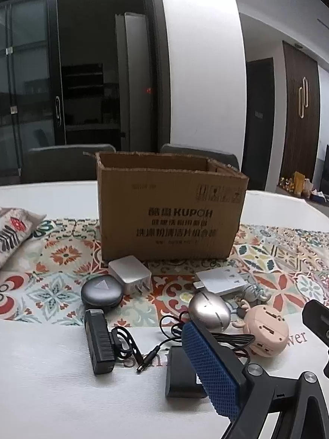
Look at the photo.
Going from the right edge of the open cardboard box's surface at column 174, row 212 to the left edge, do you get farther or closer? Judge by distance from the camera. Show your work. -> Normal (right, down, forward): (0.26, 0.45, -0.86)
Result: Closer.
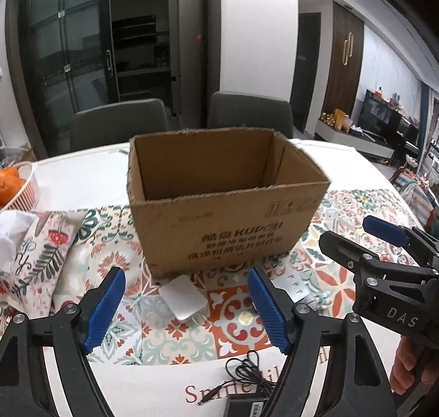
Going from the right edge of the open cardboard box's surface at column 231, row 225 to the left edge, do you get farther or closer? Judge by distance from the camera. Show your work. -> Normal (right, down, forward): (0.29, 0.70, -0.65)
Result: Closer.
